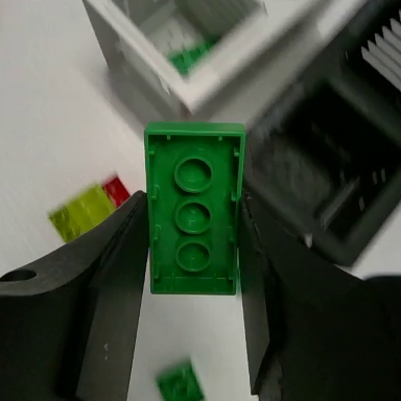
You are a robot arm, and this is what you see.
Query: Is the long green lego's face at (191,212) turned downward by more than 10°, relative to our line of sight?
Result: yep
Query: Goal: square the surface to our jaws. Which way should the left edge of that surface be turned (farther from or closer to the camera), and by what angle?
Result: turn it farther from the camera by 3°
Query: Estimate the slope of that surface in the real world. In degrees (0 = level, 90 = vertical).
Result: 25°
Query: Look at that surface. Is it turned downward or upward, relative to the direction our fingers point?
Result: upward
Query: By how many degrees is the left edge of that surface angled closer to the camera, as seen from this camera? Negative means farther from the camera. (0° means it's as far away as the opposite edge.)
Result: 0
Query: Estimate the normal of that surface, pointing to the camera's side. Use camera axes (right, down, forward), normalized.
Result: (0.03, 0.36, -0.93)
